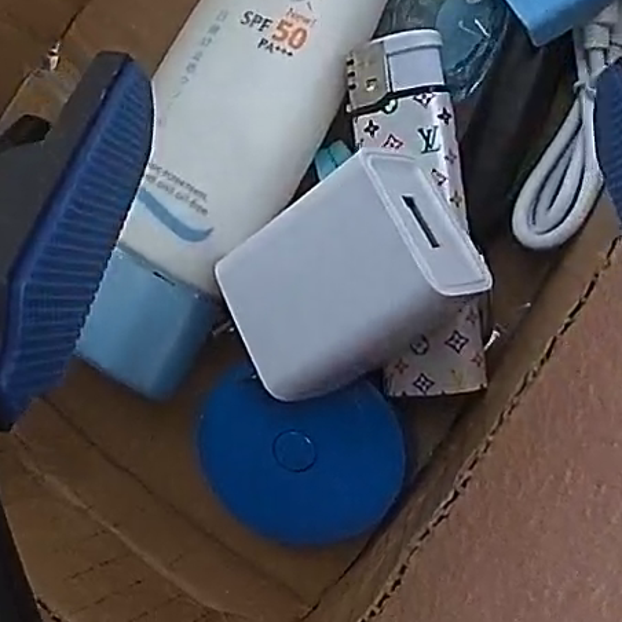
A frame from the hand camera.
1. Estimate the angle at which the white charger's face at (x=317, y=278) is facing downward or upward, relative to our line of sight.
6 deg downward
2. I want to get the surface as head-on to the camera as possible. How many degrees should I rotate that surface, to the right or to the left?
Turn it 35 deg to the right
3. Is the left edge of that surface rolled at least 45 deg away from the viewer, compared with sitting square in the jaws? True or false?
False
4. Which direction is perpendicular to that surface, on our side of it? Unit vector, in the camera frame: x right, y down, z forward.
[-0.58, 0.12, -0.81]
